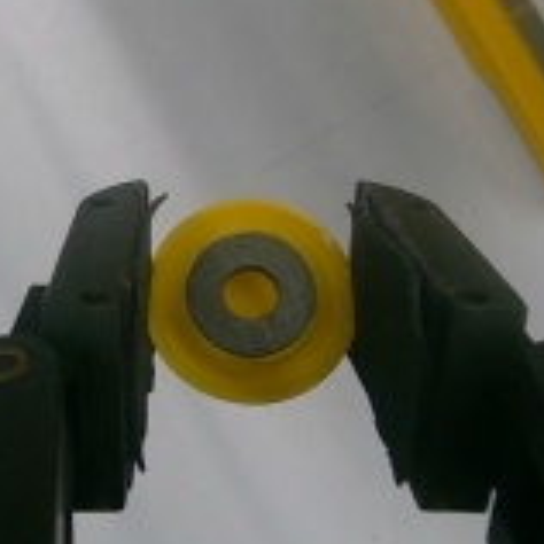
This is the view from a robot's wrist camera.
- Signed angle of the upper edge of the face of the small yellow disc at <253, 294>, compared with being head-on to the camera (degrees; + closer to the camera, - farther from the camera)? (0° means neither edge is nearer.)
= 5
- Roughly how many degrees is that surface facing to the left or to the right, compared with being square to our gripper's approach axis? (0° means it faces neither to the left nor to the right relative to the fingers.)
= Left by 7°
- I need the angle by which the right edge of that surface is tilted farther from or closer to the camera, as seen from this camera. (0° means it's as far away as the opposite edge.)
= Closer by 1°
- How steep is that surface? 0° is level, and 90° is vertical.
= 8°
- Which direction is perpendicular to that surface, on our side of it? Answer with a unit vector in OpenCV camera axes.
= [0.00, 0.05, -1.00]
